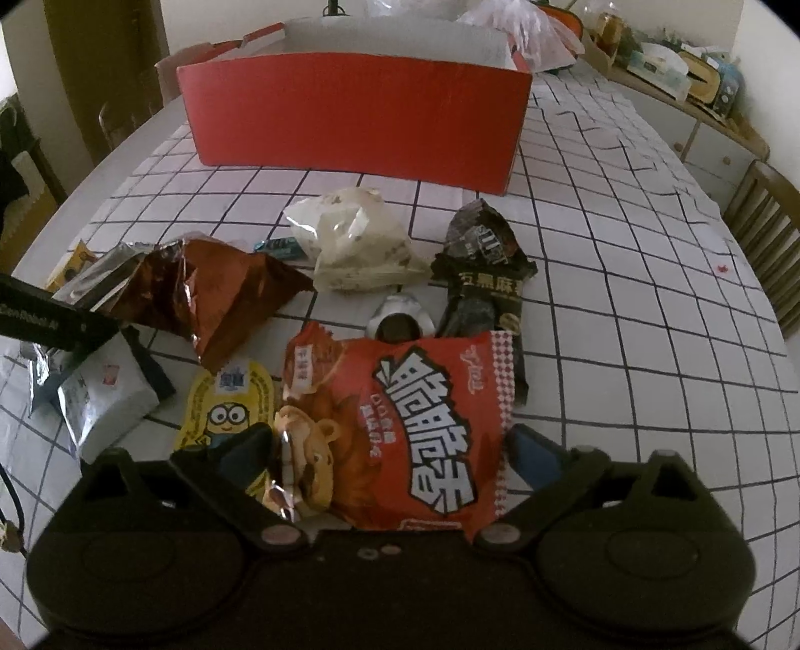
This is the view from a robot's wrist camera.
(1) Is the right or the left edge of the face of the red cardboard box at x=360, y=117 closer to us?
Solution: The right edge.
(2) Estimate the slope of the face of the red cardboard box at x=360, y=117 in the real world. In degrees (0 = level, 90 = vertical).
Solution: 86°.
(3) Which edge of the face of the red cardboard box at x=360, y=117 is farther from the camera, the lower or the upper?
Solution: The lower edge.
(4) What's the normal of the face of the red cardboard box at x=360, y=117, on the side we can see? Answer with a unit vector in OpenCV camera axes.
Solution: [-0.20, 0.84, -0.50]
